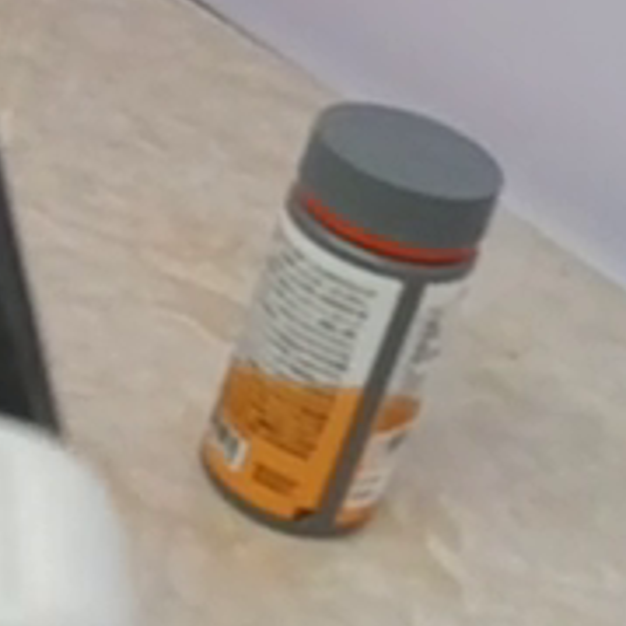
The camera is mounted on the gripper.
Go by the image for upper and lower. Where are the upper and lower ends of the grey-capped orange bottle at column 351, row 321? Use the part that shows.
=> column 428, row 118 and column 270, row 524
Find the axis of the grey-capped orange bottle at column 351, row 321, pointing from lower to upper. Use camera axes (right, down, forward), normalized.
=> (0.32, -0.84, -0.44)
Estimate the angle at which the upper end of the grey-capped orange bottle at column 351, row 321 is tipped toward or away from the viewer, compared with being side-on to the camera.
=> Toward by 26°
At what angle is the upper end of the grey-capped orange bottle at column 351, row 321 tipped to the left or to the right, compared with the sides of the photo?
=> Right by 21°
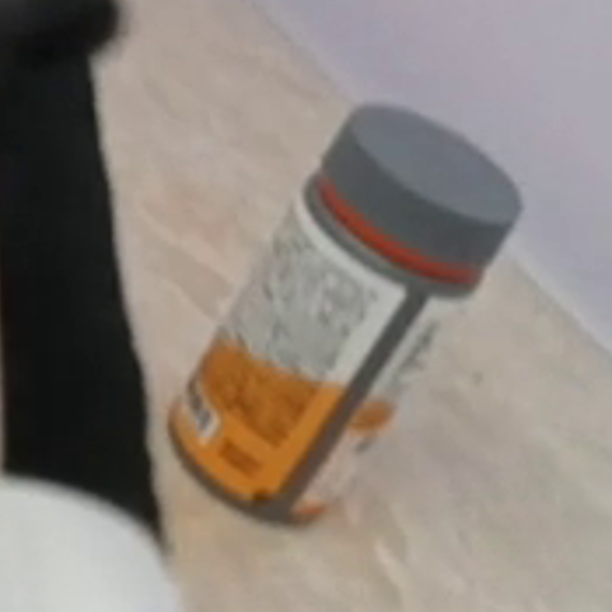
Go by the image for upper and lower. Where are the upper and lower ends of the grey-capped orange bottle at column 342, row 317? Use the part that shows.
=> column 446, row 131 and column 234, row 502
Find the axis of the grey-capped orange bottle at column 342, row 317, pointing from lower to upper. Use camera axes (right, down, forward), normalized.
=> (0.44, -0.78, -0.44)
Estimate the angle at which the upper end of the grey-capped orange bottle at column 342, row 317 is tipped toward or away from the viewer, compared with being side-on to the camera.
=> Toward by 26°
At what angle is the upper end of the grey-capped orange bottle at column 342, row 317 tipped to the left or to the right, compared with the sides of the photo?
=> Right by 30°
